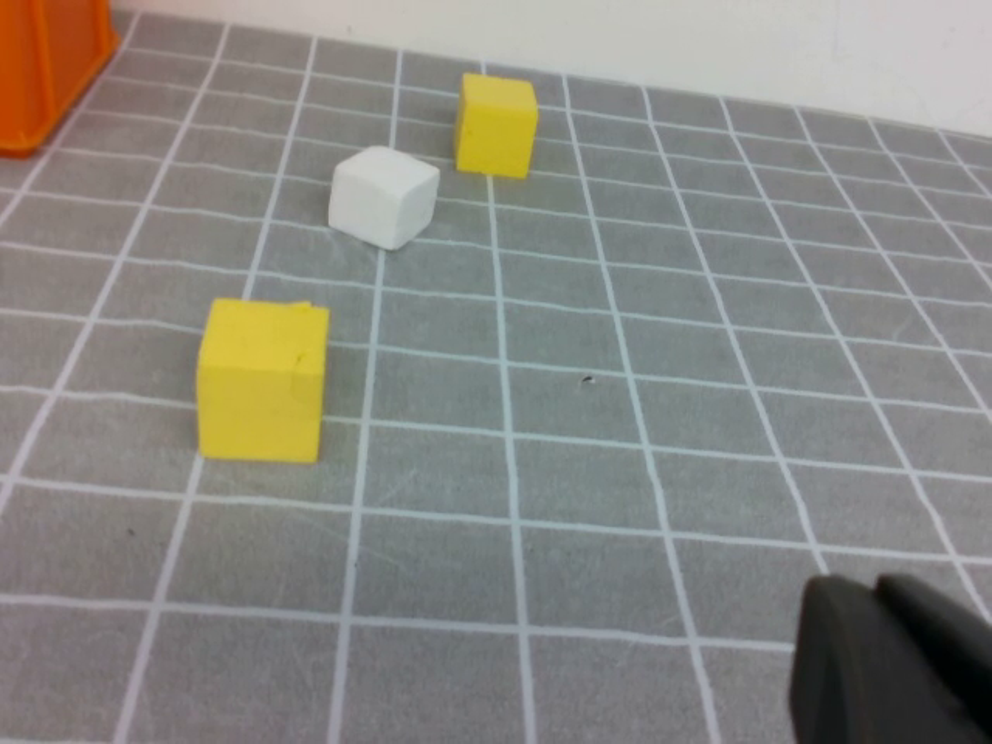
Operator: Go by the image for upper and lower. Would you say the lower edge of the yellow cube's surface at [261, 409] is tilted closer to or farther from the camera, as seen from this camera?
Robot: farther
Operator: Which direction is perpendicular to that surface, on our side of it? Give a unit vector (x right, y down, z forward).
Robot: x=0.09, y=0.61, z=-0.79
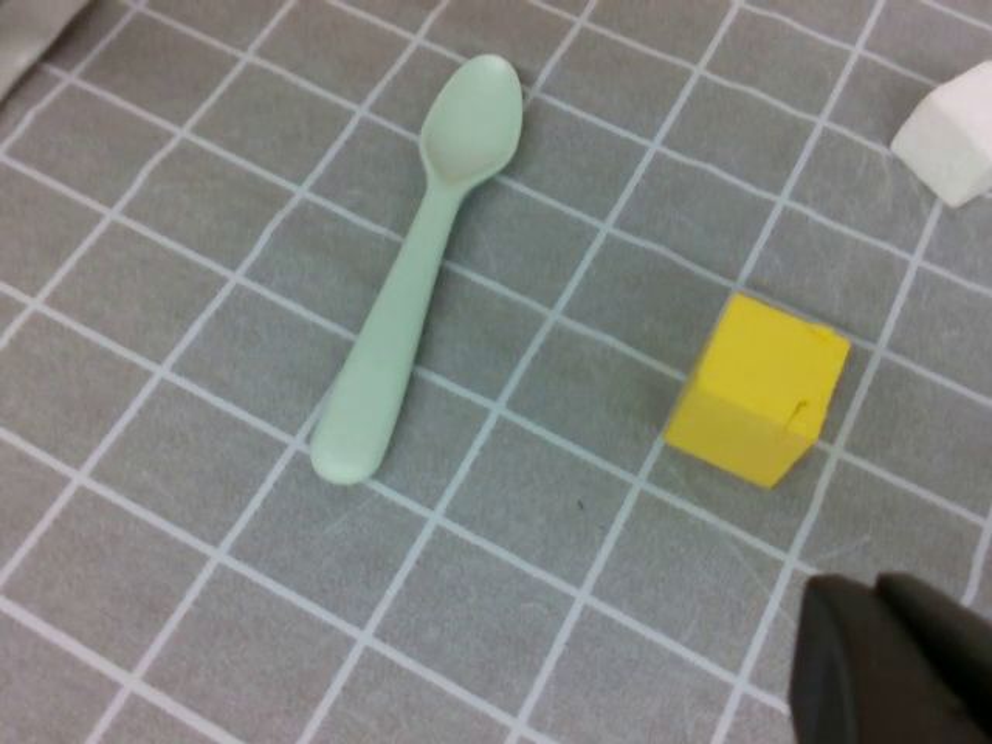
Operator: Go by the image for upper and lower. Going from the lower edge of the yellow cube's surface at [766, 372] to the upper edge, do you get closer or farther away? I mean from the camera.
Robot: farther away
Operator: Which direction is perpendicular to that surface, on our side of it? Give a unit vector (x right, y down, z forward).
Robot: x=0.08, y=-0.44, z=-0.89
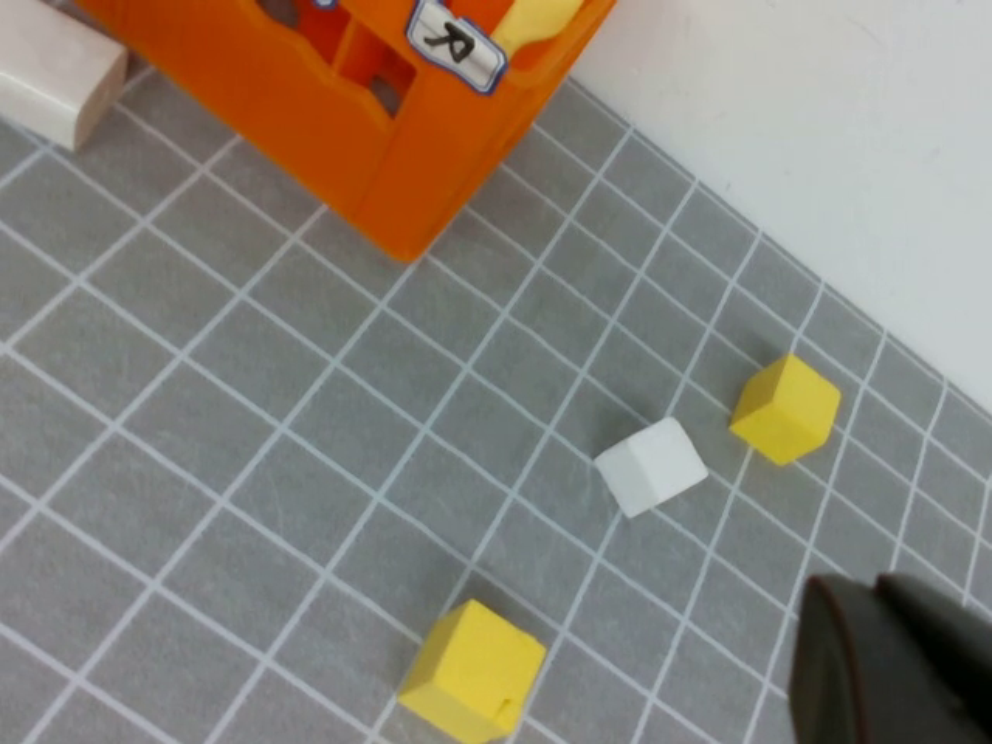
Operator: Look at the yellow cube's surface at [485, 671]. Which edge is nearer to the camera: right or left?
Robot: left
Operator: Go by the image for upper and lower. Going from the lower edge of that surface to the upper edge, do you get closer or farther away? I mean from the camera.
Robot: farther away
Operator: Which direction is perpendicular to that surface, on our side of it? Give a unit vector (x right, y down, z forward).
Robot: x=0.43, y=-0.42, z=-0.80
